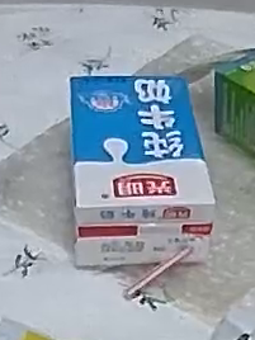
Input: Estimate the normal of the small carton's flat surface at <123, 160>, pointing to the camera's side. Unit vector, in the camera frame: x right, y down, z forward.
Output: x=0.05, y=-0.77, z=-0.64
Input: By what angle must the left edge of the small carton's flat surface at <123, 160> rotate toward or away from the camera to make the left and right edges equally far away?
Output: turn it away from the camera by 4 degrees
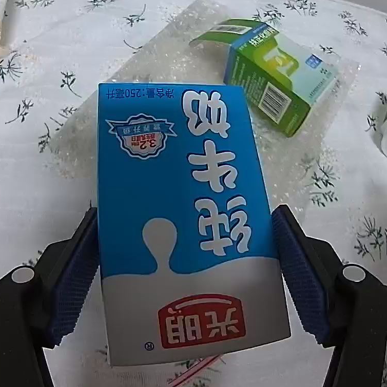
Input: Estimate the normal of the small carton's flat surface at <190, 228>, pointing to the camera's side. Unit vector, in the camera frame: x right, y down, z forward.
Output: x=0.18, y=-0.28, z=-0.94
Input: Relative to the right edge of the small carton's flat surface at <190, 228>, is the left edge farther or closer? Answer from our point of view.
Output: closer
